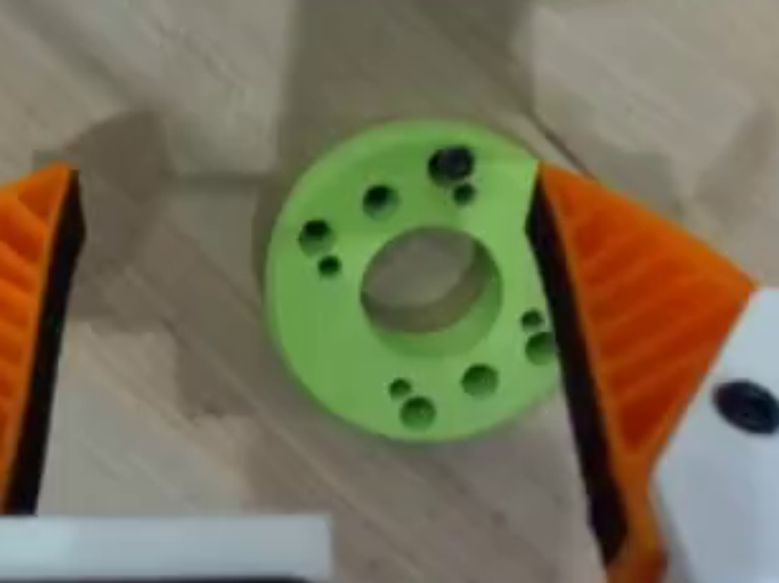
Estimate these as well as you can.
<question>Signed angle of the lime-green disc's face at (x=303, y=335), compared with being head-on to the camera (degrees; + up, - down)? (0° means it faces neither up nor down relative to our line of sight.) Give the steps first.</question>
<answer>Normal (right, down, forward): x=0.08, y=0.32, z=-0.95
Result: -21</answer>
